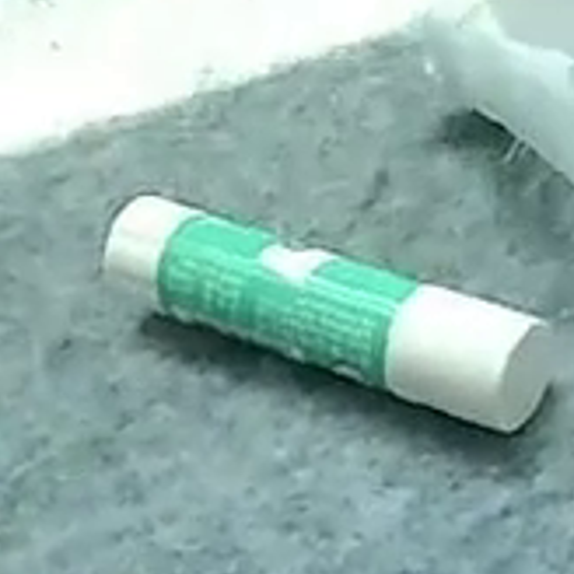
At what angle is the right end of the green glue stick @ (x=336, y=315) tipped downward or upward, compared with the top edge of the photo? downward by 19°
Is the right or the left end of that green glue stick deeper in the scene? the left end
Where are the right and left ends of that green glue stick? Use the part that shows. (x=548, y=387) and (x=107, y=236)
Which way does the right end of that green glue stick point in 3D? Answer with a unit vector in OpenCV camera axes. x=0.80, y=0.26, z=-0.54
